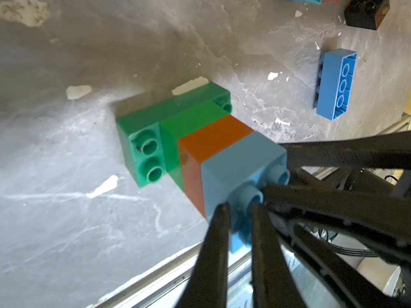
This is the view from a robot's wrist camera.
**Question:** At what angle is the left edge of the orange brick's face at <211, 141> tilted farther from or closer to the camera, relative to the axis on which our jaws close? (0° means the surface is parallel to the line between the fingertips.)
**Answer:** 2° closer to the camera.

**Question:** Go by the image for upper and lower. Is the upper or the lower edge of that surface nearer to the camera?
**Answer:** The lower edge.

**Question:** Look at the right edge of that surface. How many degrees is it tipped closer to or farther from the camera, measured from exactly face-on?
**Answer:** 3° closer to the camera.

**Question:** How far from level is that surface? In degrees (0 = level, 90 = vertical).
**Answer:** 85°.

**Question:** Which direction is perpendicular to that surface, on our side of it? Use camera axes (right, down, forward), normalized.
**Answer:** x=-0.04, y=-0.73, z=-0.68

